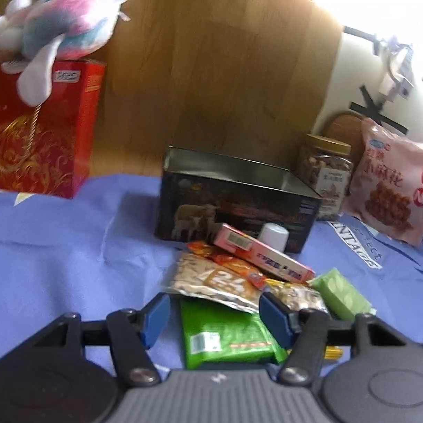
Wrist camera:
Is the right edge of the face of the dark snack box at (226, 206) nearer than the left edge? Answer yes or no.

No.

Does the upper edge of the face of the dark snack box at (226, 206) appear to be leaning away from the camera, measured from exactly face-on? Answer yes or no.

No.

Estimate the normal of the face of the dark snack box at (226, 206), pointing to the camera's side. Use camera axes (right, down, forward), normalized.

[0.14, 0.43, -0.89]

